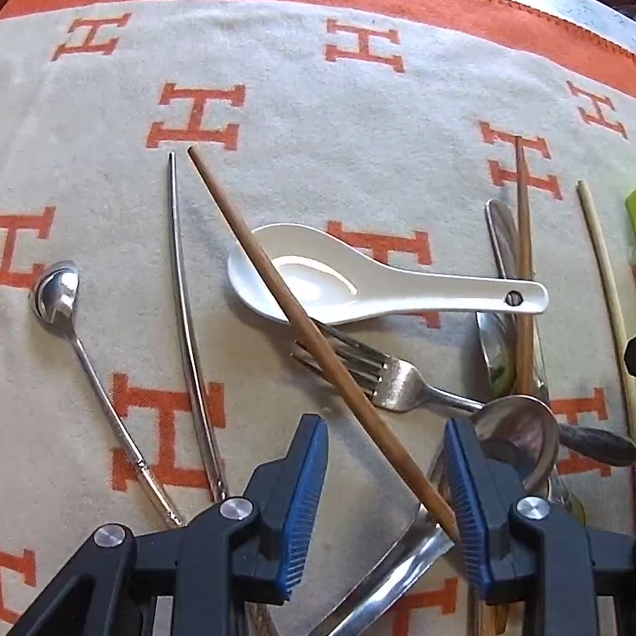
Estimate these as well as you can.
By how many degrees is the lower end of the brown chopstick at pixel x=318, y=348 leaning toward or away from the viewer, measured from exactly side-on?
toward by 9°
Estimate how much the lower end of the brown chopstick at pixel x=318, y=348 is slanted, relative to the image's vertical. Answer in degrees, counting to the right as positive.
35
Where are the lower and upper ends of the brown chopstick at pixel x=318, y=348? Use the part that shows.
x=460, y=537 and x=190, y=148
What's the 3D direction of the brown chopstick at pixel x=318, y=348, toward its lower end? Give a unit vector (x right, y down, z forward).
x=0.56, y=0.81, z=-0.17
